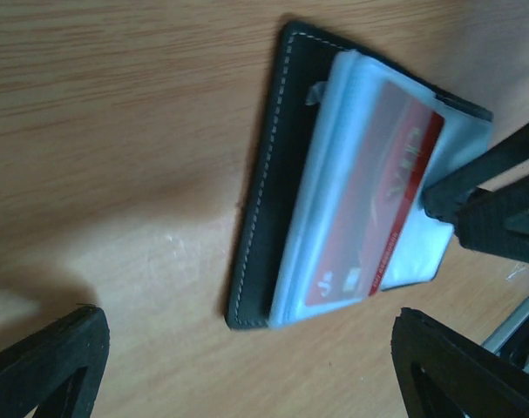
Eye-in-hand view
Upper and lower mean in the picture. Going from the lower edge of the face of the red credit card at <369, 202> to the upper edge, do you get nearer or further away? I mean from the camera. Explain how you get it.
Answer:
Normal (right, down, forward): (0.62, 0.35, -0.71)
Result: nearer
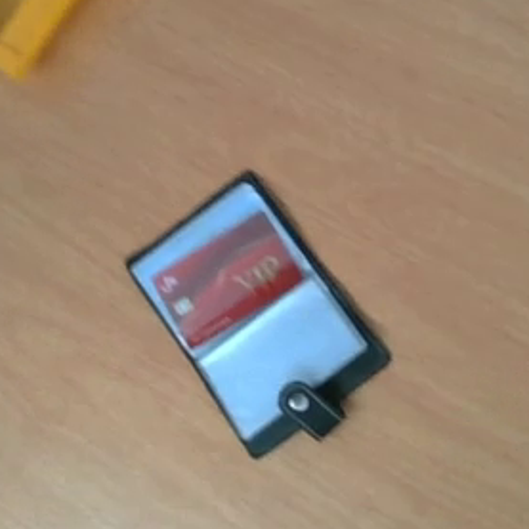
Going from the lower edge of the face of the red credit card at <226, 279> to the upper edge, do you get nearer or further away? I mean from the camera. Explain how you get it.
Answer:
Normal (right, down, forward): (-0.18, -0.16, -0.97)
Result: further away
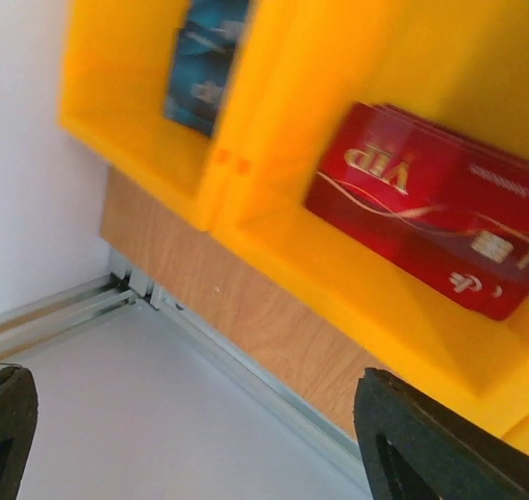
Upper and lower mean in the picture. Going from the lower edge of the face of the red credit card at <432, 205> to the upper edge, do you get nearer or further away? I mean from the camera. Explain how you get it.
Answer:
Normal (right, down, forward): (-0.52, 0.24, -0.82)
Result: nearer
